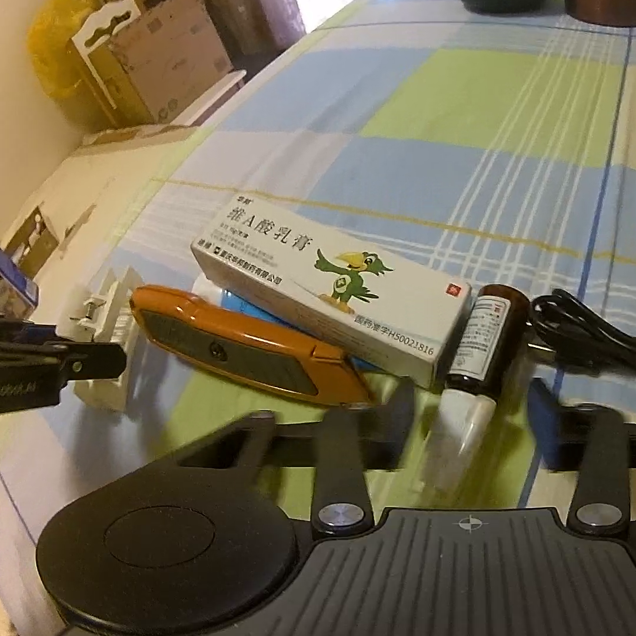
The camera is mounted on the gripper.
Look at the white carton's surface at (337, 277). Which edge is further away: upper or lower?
upper
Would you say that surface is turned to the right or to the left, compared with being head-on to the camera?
left
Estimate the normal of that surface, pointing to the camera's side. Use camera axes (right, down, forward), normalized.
[-0.18, -0.49, -0.85]
